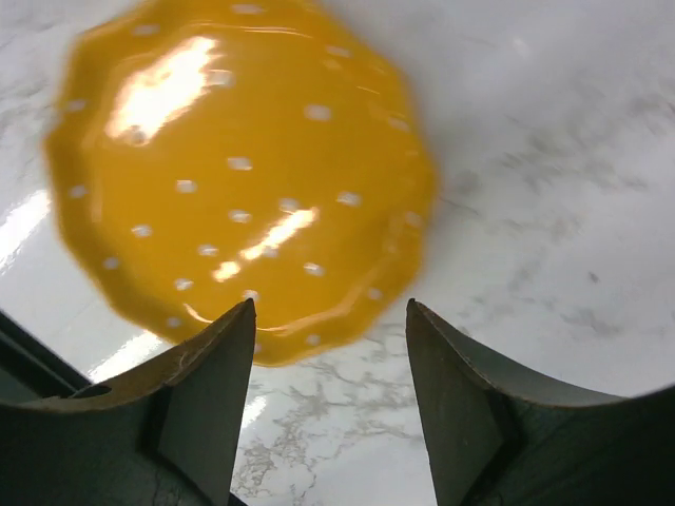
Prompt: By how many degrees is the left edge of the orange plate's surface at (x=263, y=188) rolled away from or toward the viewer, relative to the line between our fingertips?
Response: 2 deg away

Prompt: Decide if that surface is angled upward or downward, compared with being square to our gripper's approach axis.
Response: up

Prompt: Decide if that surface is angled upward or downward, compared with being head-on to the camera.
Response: down

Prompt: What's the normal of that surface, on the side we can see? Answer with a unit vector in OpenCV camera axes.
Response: [-0.03, 0.40, -0.92]

